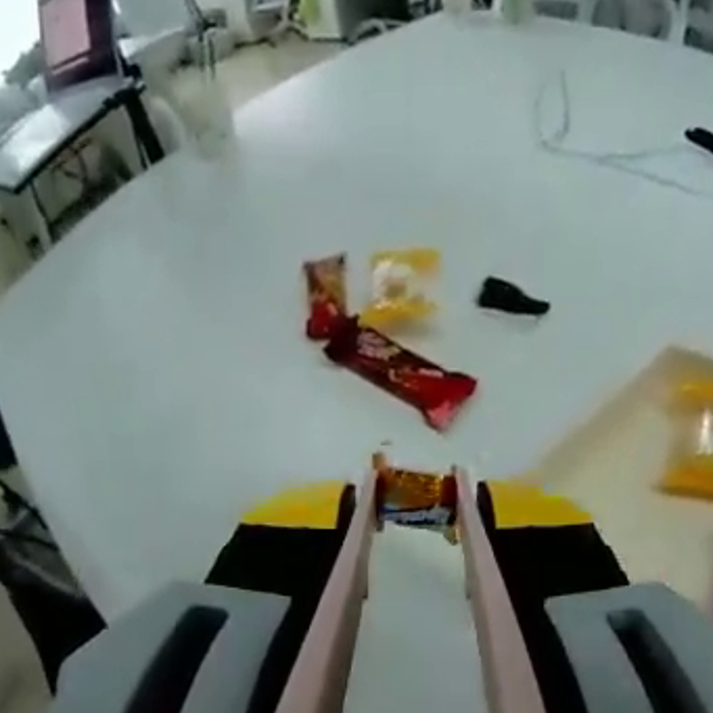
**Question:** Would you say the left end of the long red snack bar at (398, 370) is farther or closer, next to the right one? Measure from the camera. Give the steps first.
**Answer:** Ends: left (334, 330); right (463, 409)
Axis, right to left (right, down, forward): x=-0.74, y=-0.48, z=0.47
Result: Farther.

